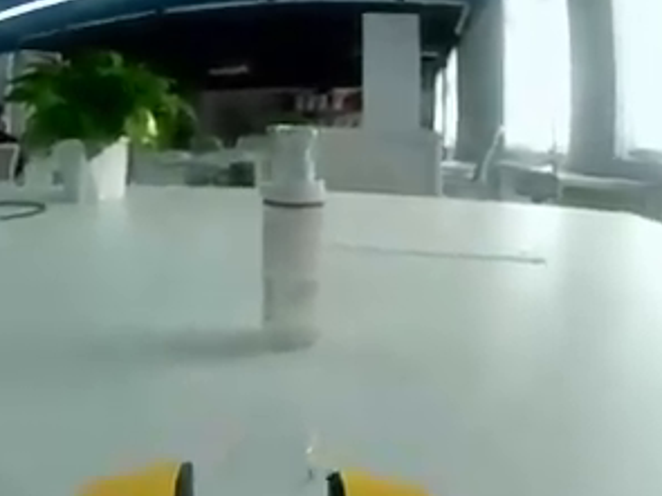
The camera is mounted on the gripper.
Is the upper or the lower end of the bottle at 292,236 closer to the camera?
The upper end.
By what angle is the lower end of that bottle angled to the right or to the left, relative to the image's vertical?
3 degrees to the left.
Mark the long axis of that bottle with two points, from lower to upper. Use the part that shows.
286,347 and 298,126
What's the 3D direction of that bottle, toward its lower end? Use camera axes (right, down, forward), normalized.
x=-0.07, y=0.98, z=0.19
